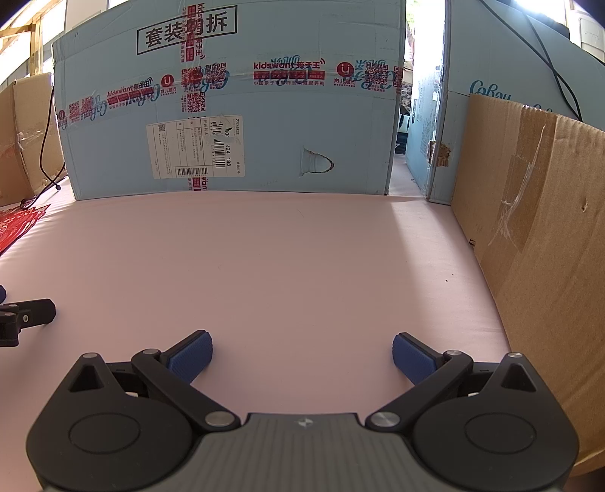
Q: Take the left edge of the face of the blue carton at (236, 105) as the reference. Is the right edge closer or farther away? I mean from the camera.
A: closer
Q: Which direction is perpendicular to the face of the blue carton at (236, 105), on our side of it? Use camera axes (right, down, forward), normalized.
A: (-0.08, 0.53, -0.84)
